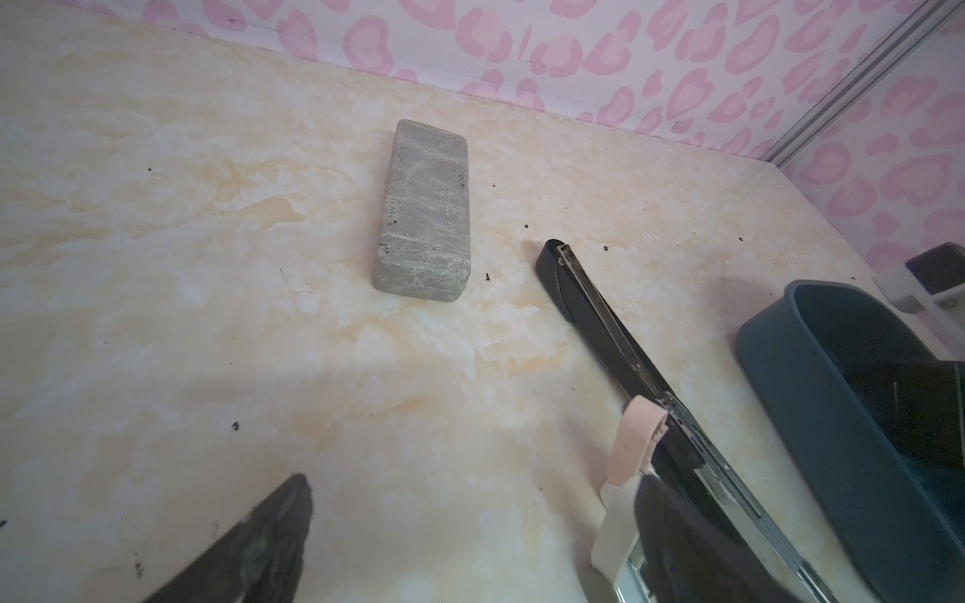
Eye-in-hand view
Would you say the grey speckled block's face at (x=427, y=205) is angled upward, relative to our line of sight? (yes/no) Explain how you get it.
Normal (right, down, forward): [0.33, -0.54, -0.78]
Result: Yes.
